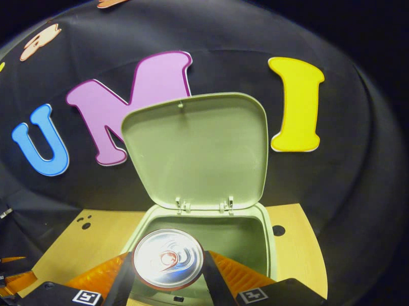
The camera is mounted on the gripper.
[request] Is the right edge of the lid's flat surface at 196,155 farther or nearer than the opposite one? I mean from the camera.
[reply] Nearer
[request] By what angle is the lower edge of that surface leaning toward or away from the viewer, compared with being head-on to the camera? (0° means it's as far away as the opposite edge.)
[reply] Away from the viewer by 24°
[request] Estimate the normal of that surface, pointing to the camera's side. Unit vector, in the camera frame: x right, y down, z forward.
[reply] x=-0.13, y=0.39, z=-0.91
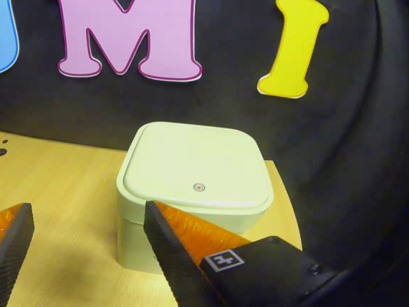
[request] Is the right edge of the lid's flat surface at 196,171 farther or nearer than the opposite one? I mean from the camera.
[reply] Farther
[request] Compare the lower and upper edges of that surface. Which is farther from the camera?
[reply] The upper edge
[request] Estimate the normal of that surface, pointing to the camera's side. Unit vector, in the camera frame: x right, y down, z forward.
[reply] x=0.17, y=-0.79, z=-0.59
